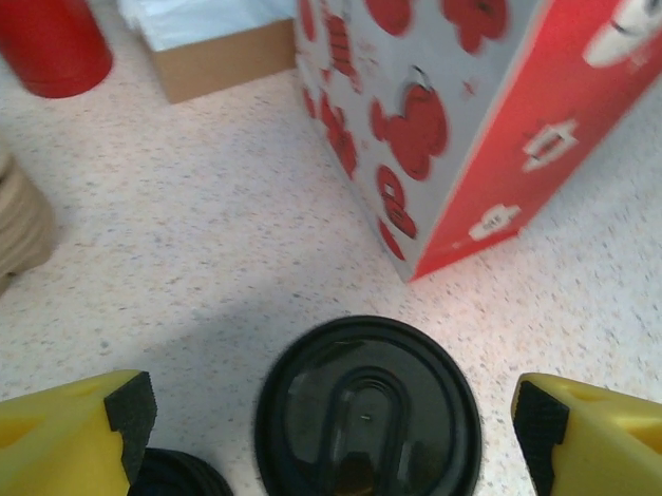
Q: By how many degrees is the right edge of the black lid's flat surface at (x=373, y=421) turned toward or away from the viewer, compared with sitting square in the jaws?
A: Away by 5 degrees.
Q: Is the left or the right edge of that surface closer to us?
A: Left.
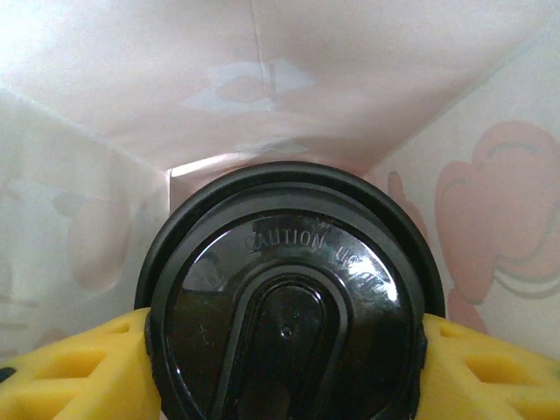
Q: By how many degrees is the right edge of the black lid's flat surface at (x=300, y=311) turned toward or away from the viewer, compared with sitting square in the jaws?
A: Toward by 1 degree.
